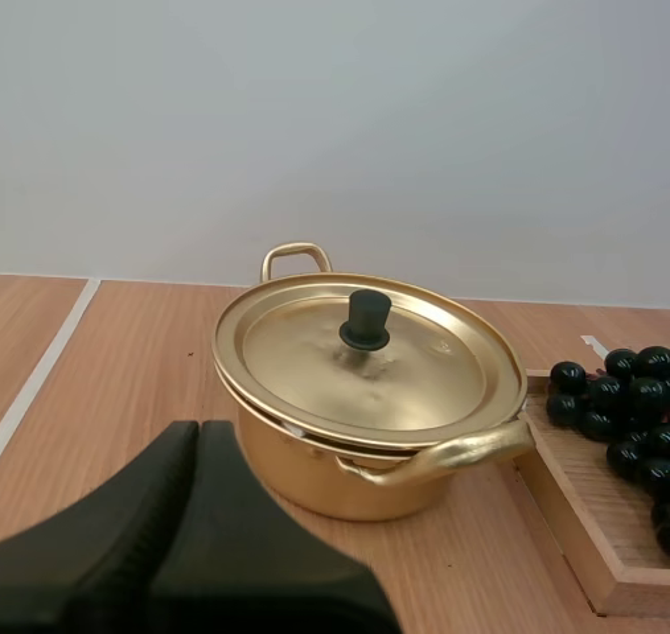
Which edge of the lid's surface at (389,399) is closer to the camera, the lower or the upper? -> lower
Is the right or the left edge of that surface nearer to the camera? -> left
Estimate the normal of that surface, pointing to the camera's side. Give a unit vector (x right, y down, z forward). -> (0.12, -0.87, -0.48)
